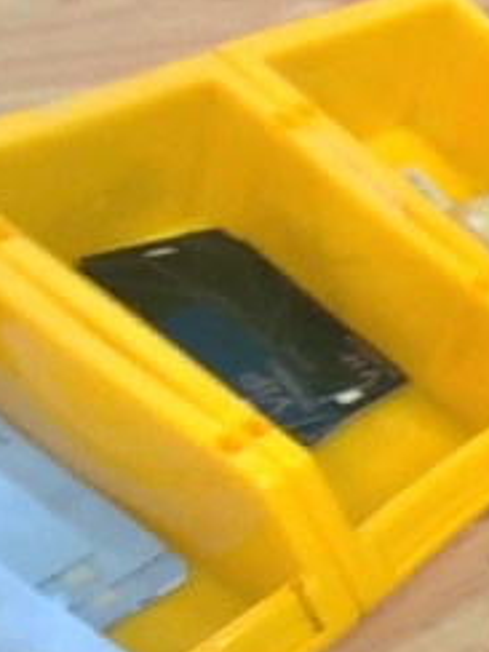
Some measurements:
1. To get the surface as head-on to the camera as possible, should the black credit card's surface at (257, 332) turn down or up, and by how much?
turn it 38 degrees down
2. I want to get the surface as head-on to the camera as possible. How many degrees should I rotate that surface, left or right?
turn it 12 degrees left
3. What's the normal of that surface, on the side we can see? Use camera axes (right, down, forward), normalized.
[0.16, -0.61, -0.78]
